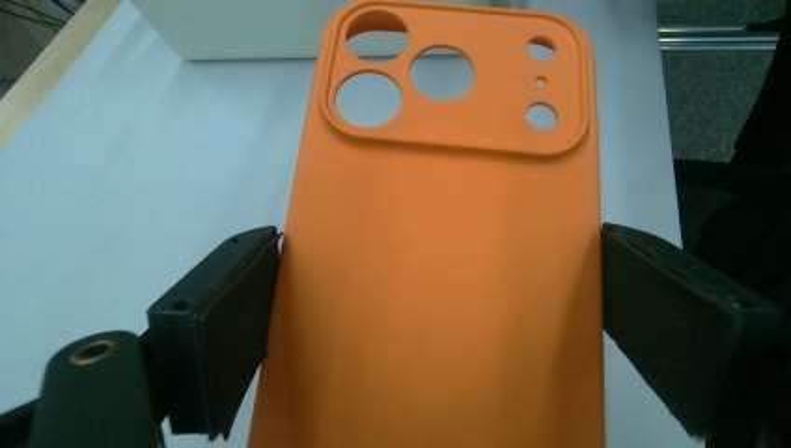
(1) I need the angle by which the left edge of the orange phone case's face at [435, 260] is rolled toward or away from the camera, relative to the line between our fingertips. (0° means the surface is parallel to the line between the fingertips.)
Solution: 1 degree away from the camera
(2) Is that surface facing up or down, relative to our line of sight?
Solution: up
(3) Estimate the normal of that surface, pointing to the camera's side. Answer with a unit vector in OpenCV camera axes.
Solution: [-0.01, -0.27, -0.96]
